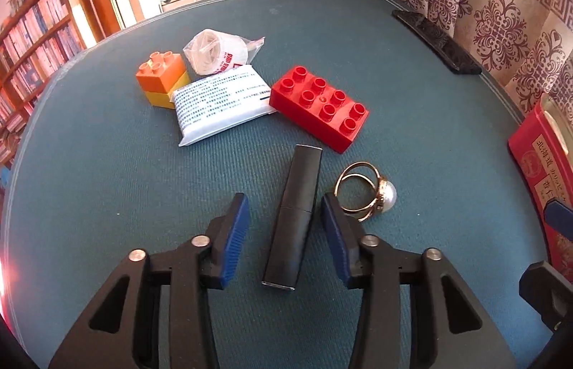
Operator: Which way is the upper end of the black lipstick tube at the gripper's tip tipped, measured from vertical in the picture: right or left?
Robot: right
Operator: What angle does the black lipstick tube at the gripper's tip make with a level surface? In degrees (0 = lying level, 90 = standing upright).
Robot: 3°
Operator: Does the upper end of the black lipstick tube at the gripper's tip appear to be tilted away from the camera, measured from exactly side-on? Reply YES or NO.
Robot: YES
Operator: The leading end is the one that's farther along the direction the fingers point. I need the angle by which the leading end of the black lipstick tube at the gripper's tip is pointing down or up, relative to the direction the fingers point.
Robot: up by 44°
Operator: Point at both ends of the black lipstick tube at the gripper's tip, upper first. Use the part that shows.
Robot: column 310, row 146 and column 277, row 288
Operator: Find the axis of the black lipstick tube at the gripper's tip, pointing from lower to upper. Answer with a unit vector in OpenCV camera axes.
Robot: x=0.22, y=-0.91, z=0.34
